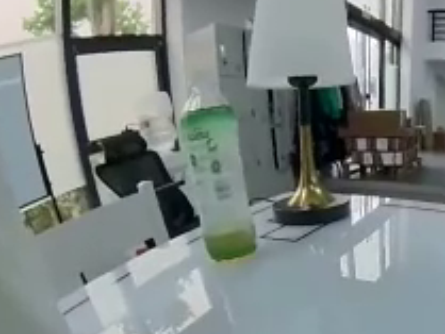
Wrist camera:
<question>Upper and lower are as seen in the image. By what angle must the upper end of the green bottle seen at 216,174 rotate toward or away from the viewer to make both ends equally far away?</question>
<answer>turn it 6 deg away from the viewer</answer>
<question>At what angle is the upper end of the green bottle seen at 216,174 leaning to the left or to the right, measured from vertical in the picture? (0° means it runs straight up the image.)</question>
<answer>10 deg left</answer>
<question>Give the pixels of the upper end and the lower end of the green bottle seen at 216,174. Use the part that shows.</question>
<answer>203,82 and 233,259</answer>
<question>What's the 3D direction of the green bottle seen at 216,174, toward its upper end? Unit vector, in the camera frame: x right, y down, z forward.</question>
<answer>[-0.16, -0.98, -0.08]</answer>
